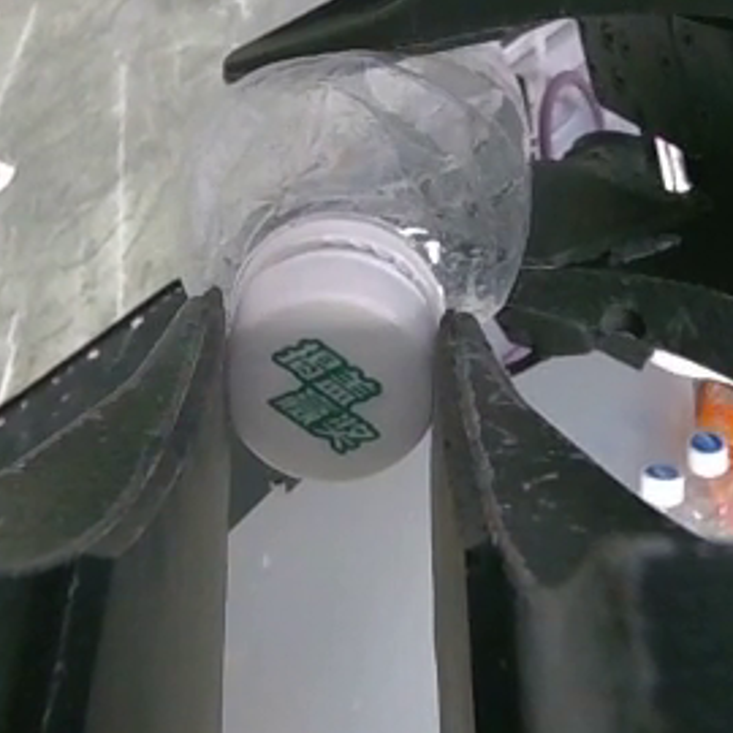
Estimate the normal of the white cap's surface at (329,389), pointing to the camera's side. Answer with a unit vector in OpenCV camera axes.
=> x=0.00, y=0.42, z=-0.91
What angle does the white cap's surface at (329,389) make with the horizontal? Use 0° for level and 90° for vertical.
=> 49°
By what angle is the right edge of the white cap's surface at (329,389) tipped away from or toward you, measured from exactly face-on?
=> 2° toward me
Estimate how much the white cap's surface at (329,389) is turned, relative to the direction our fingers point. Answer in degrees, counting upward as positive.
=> 35
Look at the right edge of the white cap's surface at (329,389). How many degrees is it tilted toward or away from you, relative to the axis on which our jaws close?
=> 2° away from me
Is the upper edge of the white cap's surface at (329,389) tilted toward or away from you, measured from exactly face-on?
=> toward me
